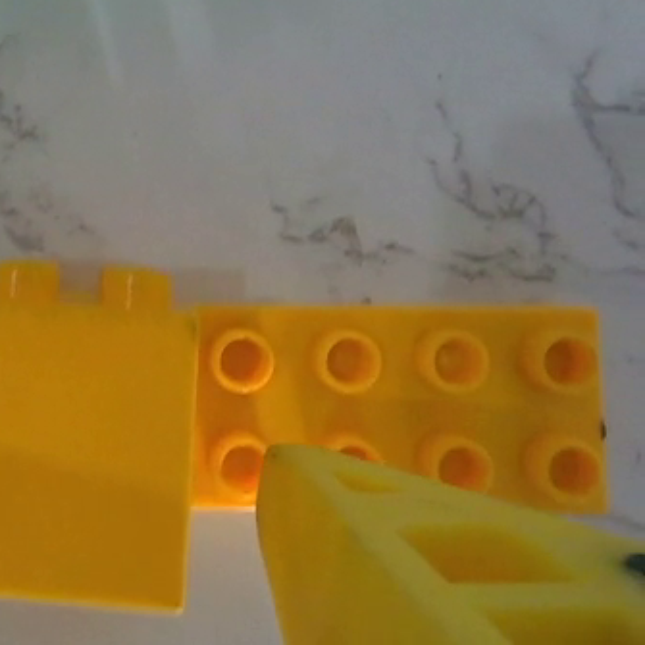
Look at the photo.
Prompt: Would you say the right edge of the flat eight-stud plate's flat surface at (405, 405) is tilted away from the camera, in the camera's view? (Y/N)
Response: Y

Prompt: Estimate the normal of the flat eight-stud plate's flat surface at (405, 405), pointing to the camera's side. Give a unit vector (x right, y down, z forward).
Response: x=0.31, y=0.04, z=-0.95

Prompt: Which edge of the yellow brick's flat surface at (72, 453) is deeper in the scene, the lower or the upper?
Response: the lower edge

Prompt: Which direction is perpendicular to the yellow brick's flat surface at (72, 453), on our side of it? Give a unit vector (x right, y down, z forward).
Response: x=0.31, y=0.09, z=-0.95

